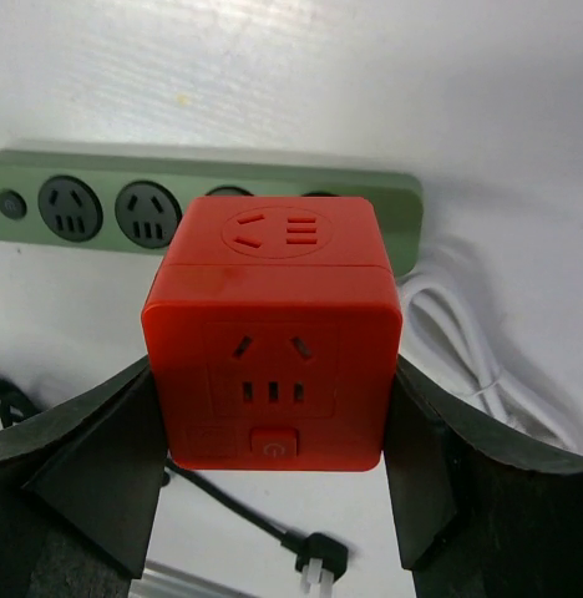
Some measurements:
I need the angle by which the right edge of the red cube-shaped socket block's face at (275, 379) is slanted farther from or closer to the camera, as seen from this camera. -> closer by 3°
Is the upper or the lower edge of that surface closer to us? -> upper
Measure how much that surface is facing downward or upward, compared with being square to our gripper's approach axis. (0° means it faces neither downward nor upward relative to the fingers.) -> up by 17°
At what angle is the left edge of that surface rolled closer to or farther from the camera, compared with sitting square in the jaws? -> 0°
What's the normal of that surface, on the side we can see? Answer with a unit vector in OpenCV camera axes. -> [-0.01, 0.56, -0.83]
